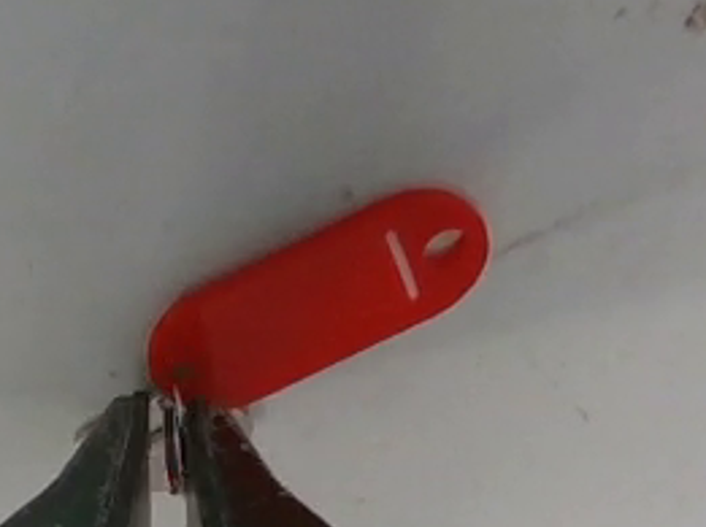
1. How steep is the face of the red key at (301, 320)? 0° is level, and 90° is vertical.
12 degrees
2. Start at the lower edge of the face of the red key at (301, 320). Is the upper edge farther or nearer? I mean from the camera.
nearer
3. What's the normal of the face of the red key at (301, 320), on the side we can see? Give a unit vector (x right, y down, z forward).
[0.24, 0.51, -0.83]
